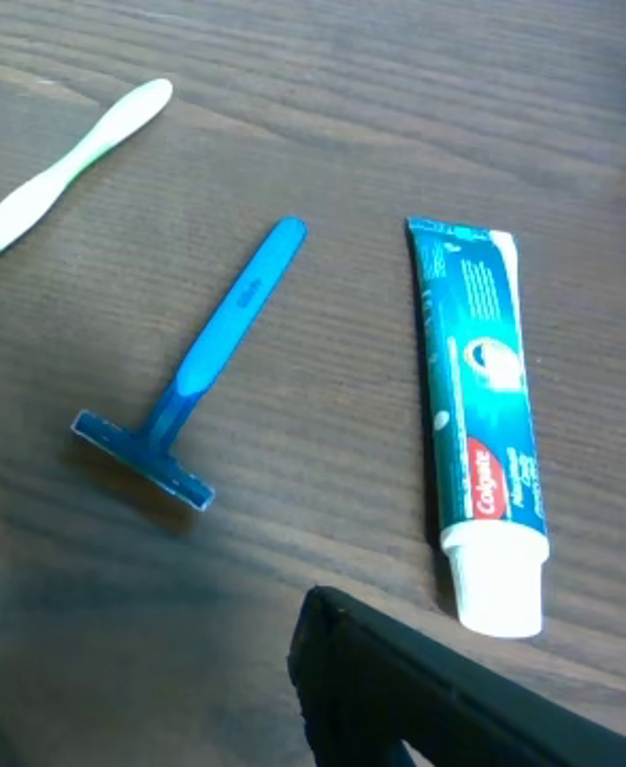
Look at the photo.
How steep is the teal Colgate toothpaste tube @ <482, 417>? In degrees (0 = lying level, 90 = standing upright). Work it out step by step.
Ends: lower <502, 637>; upper <463, 208>
Axis, upper to lower (right, down, forward): (-0.05, 0.79, -0.61)
Up: (0.41, -0.49, -0.77)
Result: 3 degrees.
